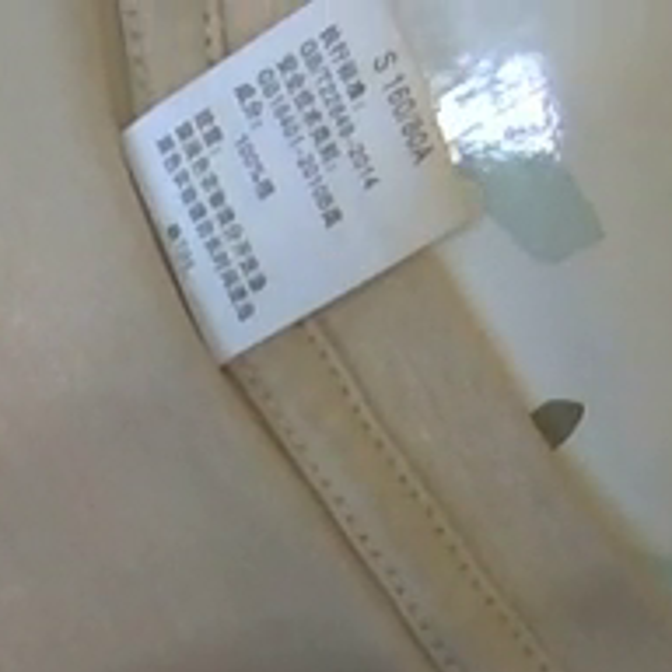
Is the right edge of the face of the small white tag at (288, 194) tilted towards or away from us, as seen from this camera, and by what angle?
towards by 2°
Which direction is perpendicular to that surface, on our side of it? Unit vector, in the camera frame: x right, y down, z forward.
x=-0.01, y=0.00, z=-1.00
